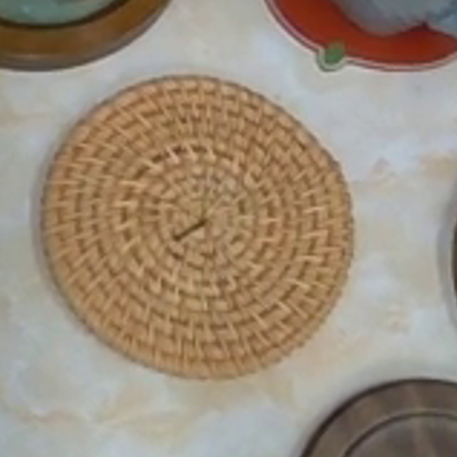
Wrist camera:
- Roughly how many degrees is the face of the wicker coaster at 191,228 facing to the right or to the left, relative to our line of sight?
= 10 degrees right
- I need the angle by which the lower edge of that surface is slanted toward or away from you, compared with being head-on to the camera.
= 16 degrees toward
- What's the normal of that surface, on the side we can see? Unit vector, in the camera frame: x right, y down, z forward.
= [0.20, -0.27, -0.94]
